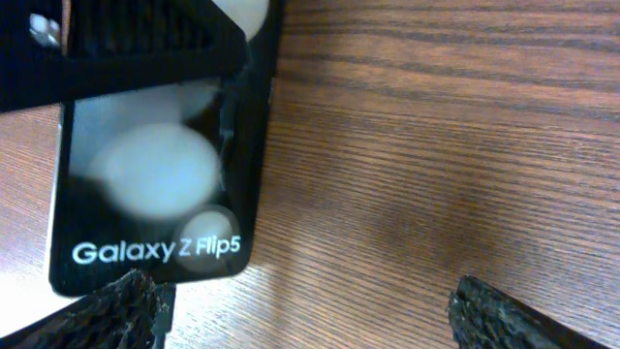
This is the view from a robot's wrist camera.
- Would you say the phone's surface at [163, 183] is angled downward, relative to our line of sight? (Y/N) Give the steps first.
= Normal (right, down, forward): x=0.59, y=0.13, z=-0.80
Result: Y
